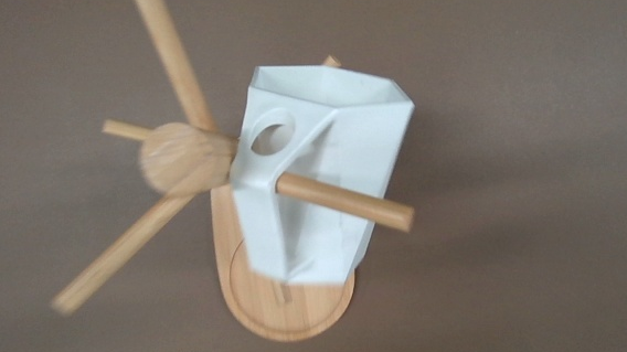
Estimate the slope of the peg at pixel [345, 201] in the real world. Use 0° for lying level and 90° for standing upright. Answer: 18°.
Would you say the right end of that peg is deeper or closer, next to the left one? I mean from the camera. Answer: Closer.
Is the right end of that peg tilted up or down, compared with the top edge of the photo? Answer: Down.
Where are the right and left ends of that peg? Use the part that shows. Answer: [413, 221] and [276, 181]
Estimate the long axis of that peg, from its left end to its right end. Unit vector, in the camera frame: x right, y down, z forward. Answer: x=0.91, y=0.25, z=-0.32
